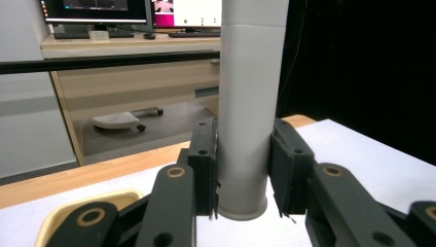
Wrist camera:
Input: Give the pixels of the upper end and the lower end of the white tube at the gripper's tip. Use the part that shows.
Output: x=256, y=0 and x=239, y=220
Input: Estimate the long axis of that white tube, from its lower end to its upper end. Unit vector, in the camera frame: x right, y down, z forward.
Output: (0.04, -0.96, -0.26)
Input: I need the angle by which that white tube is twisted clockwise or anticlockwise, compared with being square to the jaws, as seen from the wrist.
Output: clockwise by 3 deg
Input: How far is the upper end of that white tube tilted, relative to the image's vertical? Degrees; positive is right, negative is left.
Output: 5
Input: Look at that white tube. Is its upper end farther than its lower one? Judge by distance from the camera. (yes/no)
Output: no
